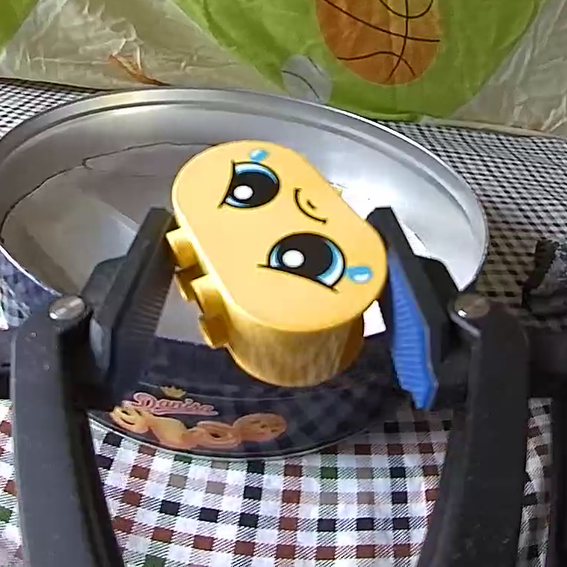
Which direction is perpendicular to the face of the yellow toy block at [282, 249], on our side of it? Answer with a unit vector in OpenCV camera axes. [0.04, -0.54, -0.84]
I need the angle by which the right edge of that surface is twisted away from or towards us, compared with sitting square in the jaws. 0 degrees
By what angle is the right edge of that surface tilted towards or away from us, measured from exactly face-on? 2 degrees away
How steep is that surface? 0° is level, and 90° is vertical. 18 degrees
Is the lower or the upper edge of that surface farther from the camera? upper
